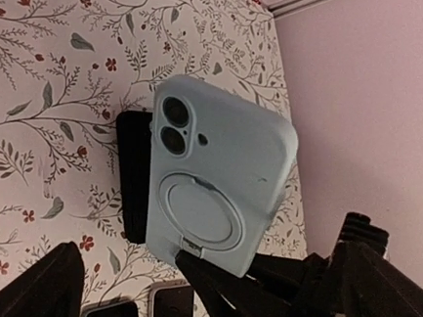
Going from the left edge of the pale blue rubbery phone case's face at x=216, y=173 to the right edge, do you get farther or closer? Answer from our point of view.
Closer
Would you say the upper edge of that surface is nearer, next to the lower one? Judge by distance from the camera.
Yes
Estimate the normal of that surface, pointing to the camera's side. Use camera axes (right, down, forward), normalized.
x=-0.48, y=0.48, z=-0.73
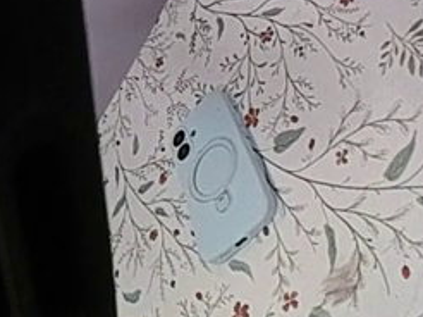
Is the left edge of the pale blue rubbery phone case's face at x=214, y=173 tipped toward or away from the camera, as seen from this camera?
Away
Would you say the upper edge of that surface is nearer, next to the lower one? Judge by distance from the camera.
No
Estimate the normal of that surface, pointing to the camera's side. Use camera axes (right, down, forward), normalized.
x=-0.68, y=-0.33, z=-0.65
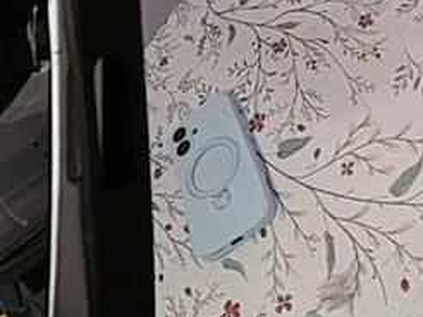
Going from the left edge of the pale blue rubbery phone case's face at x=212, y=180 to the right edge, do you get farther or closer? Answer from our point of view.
Closer
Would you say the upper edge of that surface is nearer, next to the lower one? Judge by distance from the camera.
No
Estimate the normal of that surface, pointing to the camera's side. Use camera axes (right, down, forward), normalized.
x=-0.59, y=-0.45, z=-0.68
